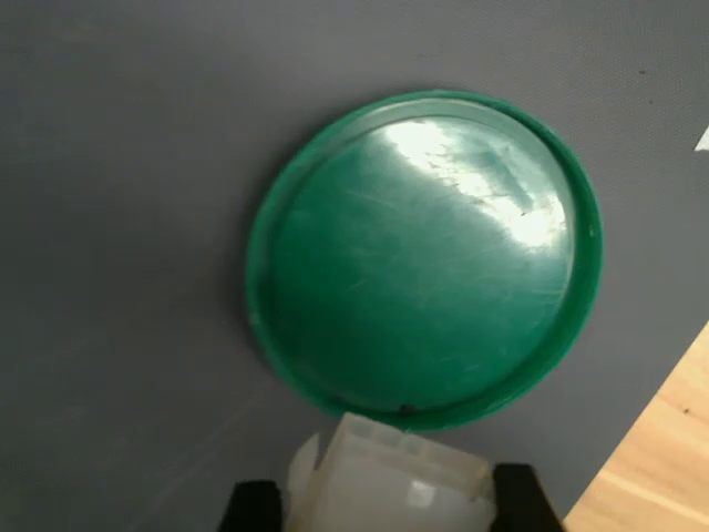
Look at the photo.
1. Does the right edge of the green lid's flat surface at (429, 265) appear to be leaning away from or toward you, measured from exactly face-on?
Away.
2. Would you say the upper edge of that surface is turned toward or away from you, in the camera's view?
Toward.
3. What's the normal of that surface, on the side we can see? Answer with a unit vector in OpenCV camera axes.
x=0.10, y=0.30, z=-0.95
